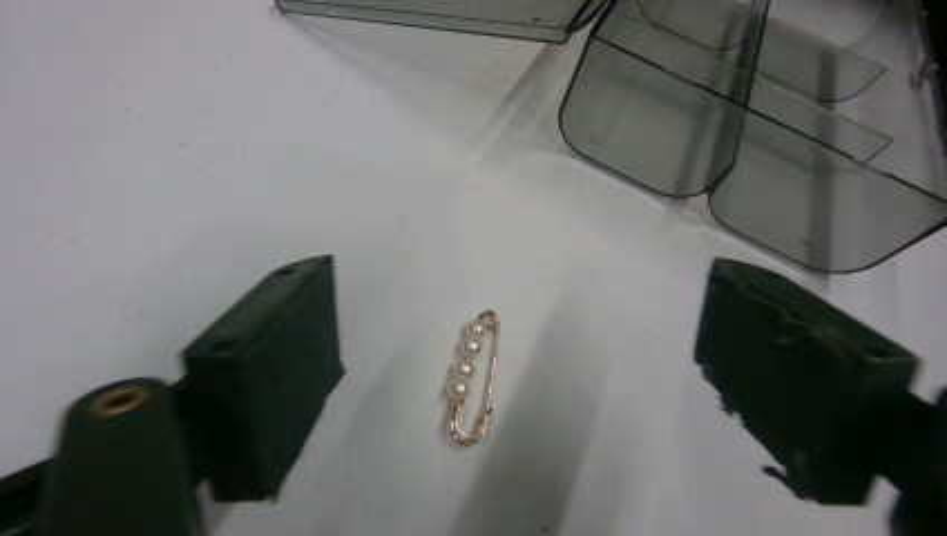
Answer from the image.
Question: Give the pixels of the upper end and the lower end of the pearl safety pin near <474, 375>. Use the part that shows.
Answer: <485, 310> and <461, 443>

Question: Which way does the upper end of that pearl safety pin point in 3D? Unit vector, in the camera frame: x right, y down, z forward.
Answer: x=0.17, y=-0.82, z=0.55

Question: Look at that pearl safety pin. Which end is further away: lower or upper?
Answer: the upper end

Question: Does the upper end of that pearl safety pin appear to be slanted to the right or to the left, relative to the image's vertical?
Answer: to the right

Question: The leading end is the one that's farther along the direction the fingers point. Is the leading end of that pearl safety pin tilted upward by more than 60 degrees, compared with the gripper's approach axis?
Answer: no

